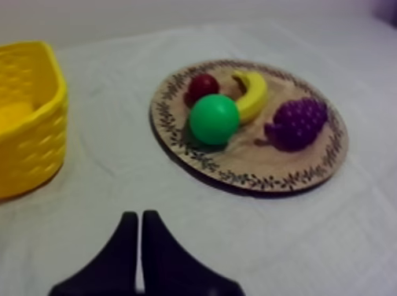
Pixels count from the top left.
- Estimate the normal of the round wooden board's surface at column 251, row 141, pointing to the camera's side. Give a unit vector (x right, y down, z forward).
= x=0.06, y=-0.71, z=-0.70
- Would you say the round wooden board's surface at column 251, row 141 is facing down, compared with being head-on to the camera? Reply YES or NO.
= NO
